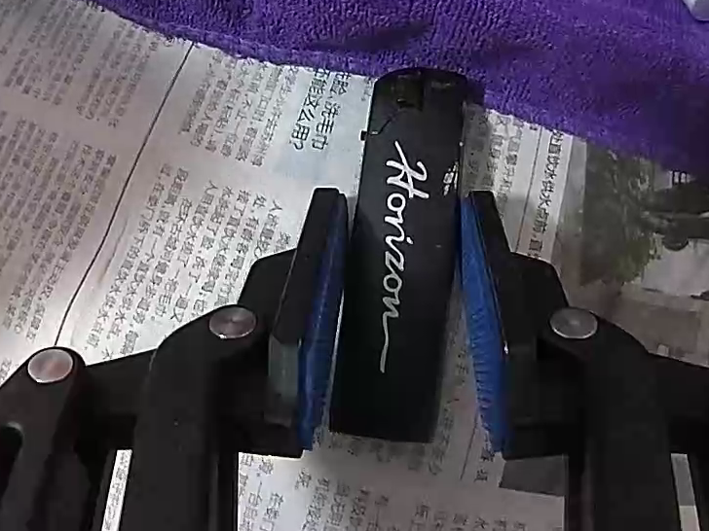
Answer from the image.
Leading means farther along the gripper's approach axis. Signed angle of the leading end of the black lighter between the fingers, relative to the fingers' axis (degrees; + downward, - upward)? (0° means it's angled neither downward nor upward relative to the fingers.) -48
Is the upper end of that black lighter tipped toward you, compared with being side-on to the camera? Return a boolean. False
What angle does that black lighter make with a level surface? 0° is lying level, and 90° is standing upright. 5°.
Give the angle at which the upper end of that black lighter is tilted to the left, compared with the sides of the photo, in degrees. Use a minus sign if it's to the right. -7
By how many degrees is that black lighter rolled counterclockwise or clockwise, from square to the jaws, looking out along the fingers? CW by 9°.
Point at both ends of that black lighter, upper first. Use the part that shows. (424, 68) and (378, 438)
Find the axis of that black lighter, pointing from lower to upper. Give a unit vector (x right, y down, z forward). [0.14, -0.98, 0.12]
